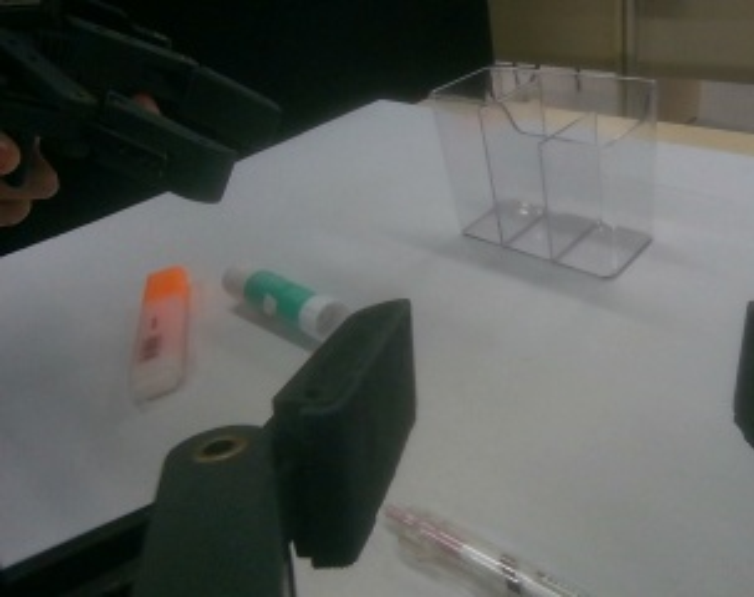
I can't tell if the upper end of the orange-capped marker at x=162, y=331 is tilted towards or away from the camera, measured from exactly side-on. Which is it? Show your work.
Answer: Ends: upper x=170, y=265; lower x=155, y=399
Axis, lower to upper (right, down, forward): x=-0.21, y=-0.55, z=0.81
Result: Away.
